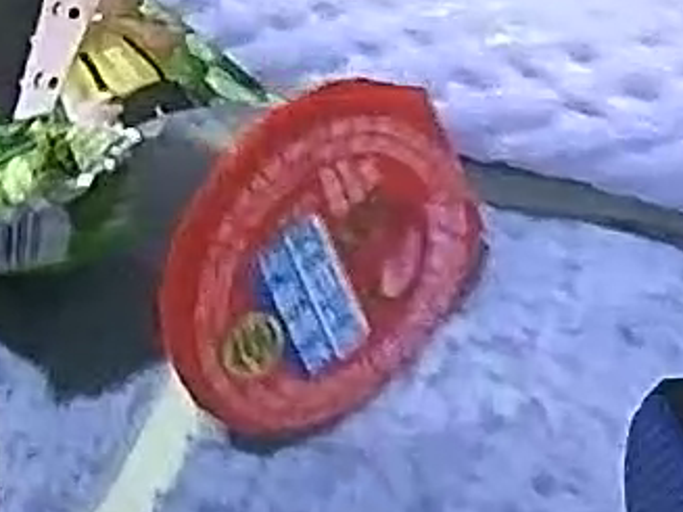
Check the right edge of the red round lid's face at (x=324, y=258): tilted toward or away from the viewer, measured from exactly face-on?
Away
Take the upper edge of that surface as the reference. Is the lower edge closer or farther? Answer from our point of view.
Farther
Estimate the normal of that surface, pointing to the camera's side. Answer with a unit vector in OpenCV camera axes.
x=0.60, y=0.32, z=-0.73
